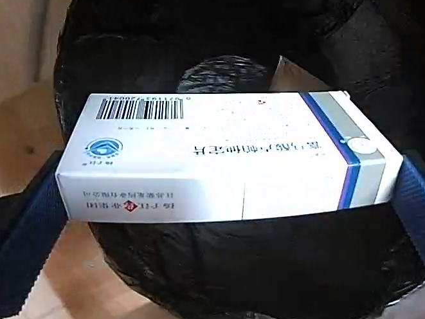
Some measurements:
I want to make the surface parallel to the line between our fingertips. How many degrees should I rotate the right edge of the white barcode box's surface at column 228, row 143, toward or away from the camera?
turn it 2 degrees toward the camera
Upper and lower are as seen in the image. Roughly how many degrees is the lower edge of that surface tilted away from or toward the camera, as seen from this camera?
58 degrees toward the camera
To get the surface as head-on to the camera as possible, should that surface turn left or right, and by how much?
turn it 4 degrees left
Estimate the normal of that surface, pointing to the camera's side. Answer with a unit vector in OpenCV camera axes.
[0.02, -0.82, -0.57]
